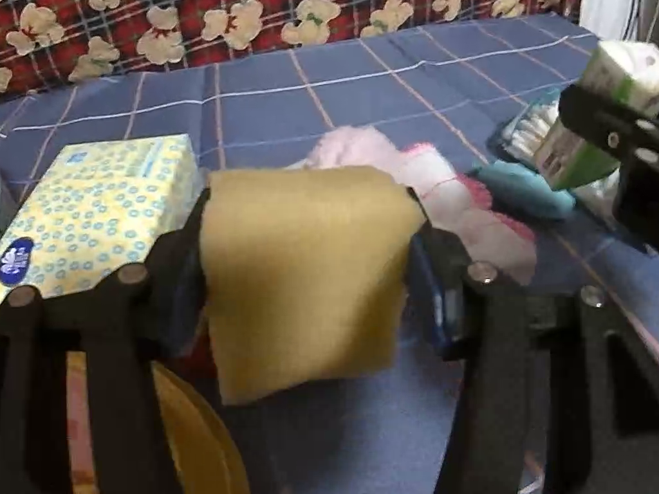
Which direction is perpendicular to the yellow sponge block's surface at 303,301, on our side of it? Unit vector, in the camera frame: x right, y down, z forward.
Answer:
[0.25, 0.37, -0.89]
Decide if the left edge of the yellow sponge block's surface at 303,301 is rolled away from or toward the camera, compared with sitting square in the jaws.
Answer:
Toward the camera
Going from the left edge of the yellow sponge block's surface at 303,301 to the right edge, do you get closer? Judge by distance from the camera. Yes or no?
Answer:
No
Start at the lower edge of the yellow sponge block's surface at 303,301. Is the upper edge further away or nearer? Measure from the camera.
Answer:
Nearer
